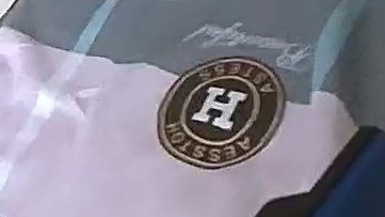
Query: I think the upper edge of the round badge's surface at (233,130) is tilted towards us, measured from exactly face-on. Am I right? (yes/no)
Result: No.
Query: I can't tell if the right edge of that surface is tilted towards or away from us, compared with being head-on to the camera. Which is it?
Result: Towards us.
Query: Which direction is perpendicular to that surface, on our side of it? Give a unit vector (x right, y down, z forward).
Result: (-0.32, -0.64, -0.70)
